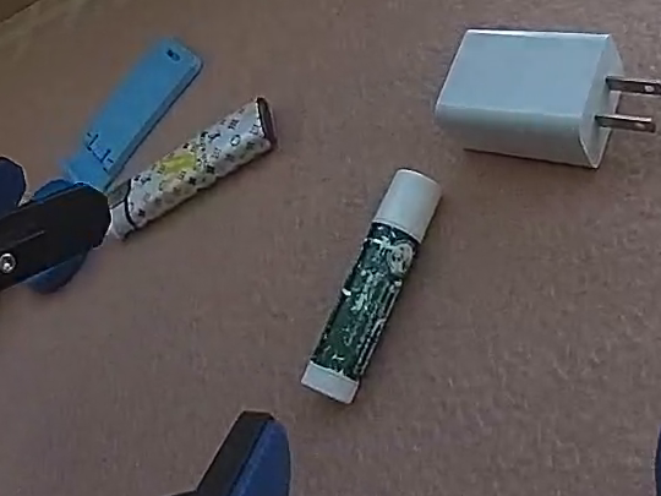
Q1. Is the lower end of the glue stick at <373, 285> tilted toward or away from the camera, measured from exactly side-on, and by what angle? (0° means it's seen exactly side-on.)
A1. toward the camera by 8 degrees

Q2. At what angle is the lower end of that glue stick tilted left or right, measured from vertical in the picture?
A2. left by 23 degrees

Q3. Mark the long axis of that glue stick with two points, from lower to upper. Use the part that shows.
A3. <326, 396> and <421, 173>

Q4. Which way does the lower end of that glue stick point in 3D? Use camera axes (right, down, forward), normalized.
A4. [-0.40, 0.90, -0.16]

